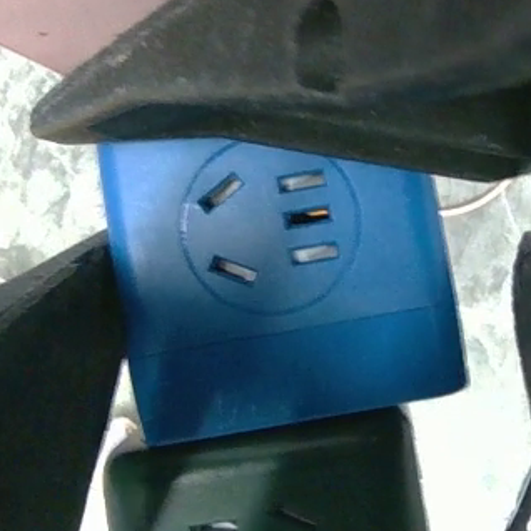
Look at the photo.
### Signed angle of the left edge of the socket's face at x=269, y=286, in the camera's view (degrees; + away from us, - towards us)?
8

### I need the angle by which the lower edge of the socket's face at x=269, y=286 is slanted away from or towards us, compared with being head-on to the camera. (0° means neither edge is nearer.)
away from us by 7°

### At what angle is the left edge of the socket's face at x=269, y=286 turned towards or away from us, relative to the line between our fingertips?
away from us by 1°

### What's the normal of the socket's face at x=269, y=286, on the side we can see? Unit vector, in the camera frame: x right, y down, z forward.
x=-0.14, y=0.10, z=-0.99

